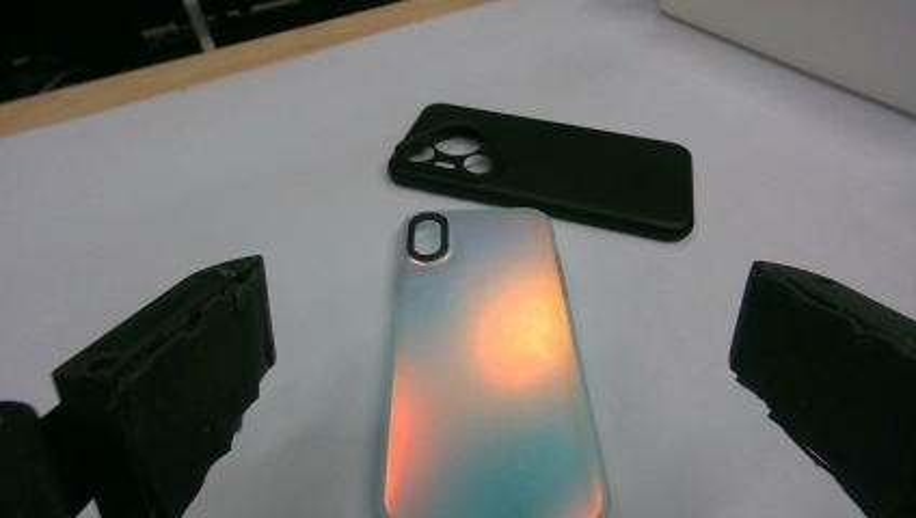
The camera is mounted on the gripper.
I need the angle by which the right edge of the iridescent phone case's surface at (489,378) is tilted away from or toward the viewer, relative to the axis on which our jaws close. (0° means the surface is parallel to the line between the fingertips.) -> 1° away
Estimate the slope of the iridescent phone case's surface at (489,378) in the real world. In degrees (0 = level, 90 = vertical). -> 1°
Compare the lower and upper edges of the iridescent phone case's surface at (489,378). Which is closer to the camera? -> lower
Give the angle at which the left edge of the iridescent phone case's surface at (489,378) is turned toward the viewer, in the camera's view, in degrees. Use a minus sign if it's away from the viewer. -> 5
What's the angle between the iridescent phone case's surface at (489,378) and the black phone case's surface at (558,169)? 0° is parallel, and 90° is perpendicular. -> 1°
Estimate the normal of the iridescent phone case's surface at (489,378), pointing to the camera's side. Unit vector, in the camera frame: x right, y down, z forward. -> (0.02, -0.65, -0.76)
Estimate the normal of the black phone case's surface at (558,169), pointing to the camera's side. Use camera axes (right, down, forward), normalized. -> (0.01, -0.64, -0.76)
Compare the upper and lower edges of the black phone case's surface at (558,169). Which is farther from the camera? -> upper
